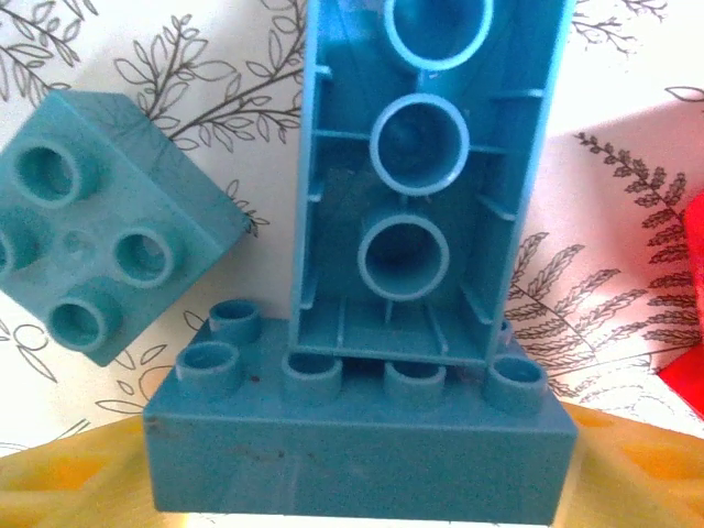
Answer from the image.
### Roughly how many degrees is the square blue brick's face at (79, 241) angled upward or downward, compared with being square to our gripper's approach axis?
upward by 6 degrees

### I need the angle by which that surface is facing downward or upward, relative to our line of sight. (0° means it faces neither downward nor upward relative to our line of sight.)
downward by 19 degrees

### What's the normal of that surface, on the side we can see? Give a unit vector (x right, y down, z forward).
[0.01, 0.33, -0.94]

